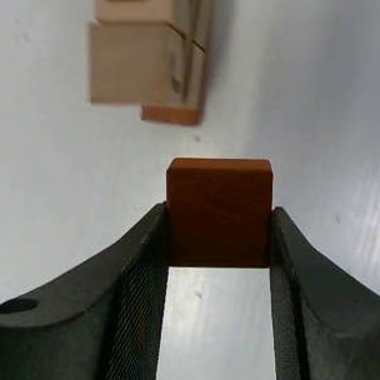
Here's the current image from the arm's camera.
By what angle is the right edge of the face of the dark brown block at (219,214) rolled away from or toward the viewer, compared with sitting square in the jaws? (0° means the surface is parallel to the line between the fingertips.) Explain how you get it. Normal (right, down, forward): x=-0.10, y=0.22, z=-0.97
Line between the fingertips: x=0.99, y=0.01, z=-0.11
Result: 0°
